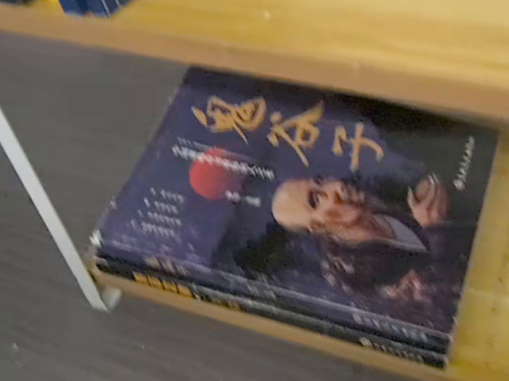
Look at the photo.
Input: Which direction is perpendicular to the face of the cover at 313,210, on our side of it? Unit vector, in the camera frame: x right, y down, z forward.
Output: [-0.15, -0.67, -0.73]
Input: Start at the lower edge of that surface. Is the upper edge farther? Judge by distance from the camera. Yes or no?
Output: Yes
